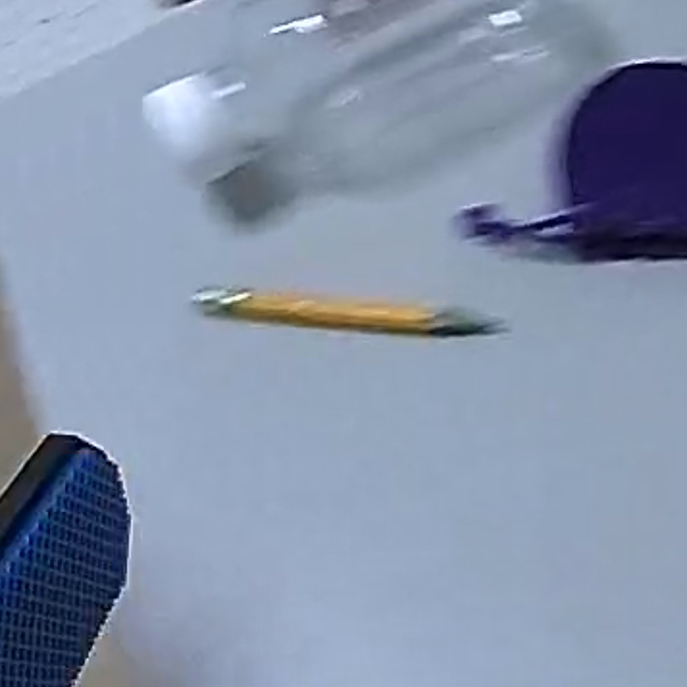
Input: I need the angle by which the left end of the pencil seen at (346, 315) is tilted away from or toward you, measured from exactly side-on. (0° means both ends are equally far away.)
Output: Away by 22 degrees.
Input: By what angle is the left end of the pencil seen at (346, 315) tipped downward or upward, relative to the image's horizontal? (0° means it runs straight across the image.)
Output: Up by 5 degrees.
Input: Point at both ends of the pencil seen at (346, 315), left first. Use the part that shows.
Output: (195, 302) and (497, 326)
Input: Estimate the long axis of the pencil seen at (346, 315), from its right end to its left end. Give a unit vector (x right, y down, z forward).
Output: [-0.93, -0.07, 0.37]
